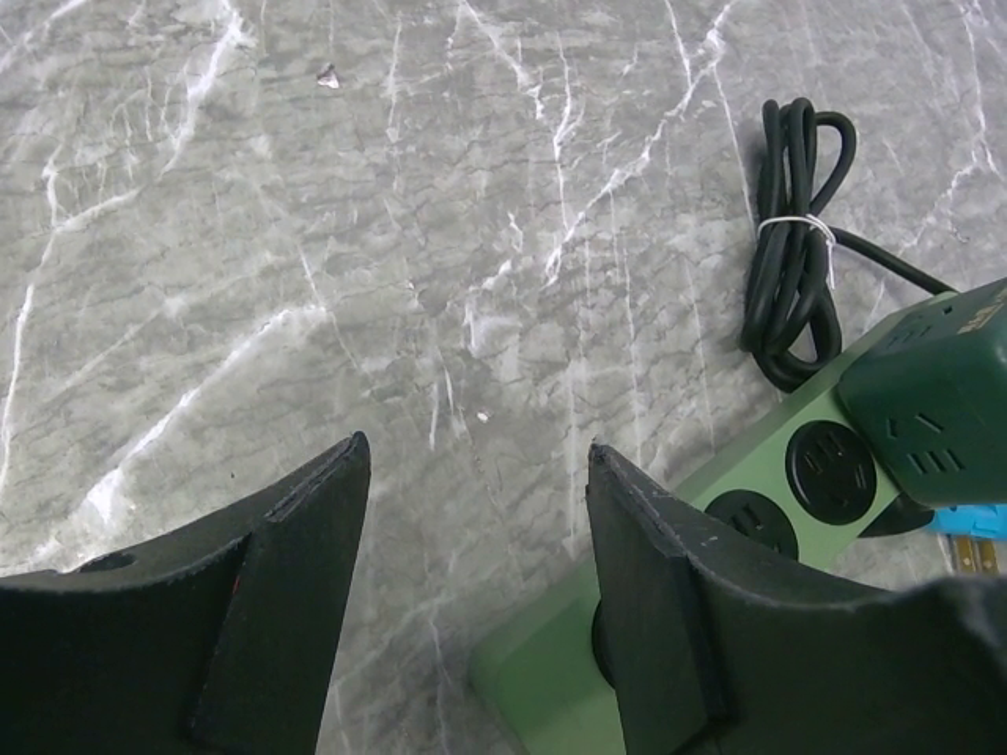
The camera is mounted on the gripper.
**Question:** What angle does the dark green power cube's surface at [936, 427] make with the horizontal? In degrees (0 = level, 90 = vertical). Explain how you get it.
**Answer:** Normal (right, down, forward): (-0.81, 0.52, -0.27)
Up: (0.31, -0.36, -0.88)
Result: 78 deg.

